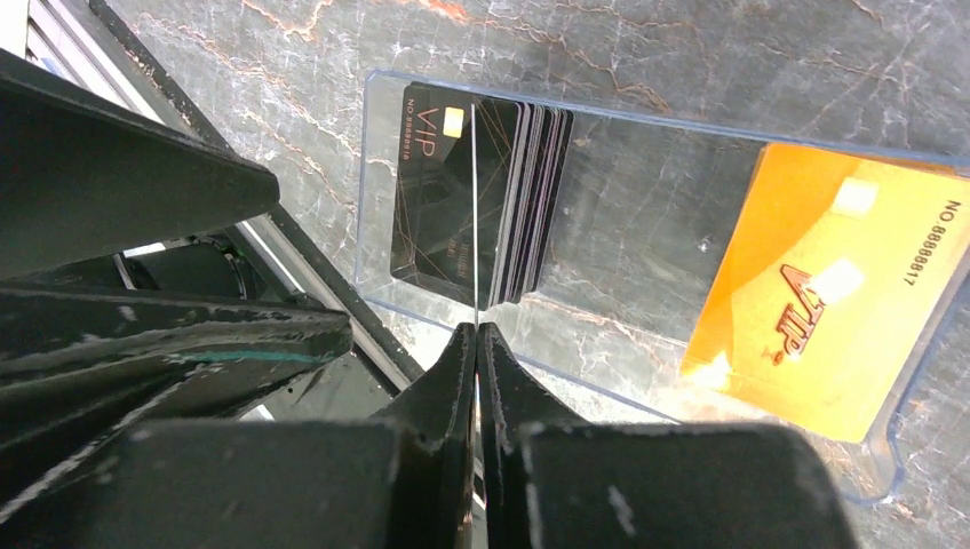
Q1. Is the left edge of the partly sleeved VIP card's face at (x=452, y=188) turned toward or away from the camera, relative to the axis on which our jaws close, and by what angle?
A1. 29 degrees away from the camera

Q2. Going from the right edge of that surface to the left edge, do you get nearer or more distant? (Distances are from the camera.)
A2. more distant

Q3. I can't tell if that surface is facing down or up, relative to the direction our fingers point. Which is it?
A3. up

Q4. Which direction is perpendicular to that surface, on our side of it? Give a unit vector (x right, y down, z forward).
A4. (-0.48, 0.25, -0.84)

